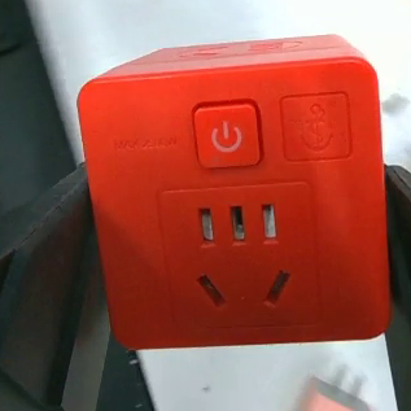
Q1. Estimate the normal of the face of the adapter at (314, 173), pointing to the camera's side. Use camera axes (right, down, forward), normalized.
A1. (-0.17, 0.28, -0.95)

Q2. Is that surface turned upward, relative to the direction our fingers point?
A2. yep

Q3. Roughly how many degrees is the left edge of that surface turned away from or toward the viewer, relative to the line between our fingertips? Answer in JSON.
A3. {"direction": "away", "degrees": 5}

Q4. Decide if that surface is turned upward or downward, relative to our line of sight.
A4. down

